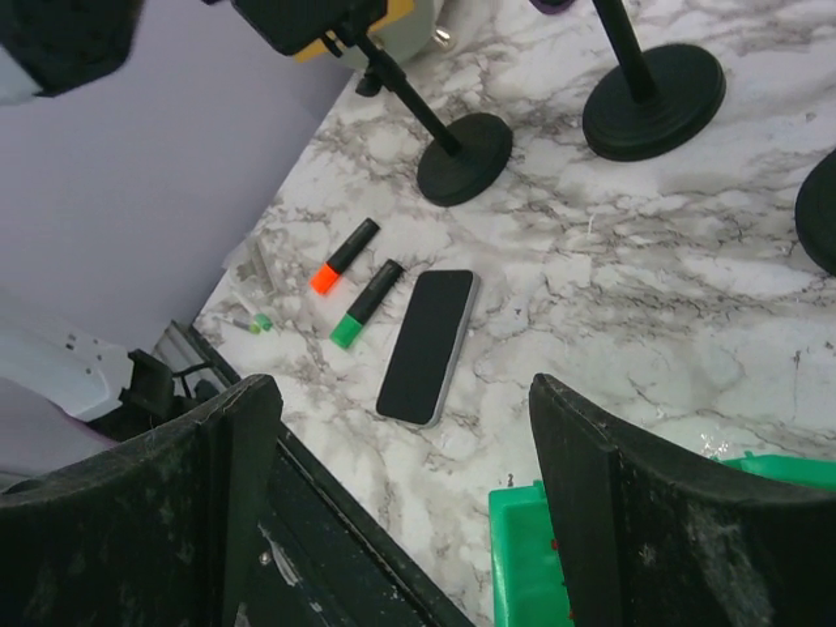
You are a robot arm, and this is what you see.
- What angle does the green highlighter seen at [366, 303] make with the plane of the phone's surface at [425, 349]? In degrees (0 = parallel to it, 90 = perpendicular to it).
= 3 degrees.
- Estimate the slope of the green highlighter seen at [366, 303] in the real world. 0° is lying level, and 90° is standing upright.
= 2 degrees.
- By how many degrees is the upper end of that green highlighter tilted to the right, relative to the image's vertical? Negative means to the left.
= 36
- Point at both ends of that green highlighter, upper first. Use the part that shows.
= [396, 262] and [337, 344]
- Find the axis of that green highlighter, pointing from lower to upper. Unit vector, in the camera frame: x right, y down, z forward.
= (0.59, -0.81, 0.03)
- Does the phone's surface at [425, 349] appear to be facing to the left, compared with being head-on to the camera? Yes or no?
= Yes.
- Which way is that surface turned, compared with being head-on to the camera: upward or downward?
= Up.
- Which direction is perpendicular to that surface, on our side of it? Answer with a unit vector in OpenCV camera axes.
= (-0.60, -0.40, -0.69)
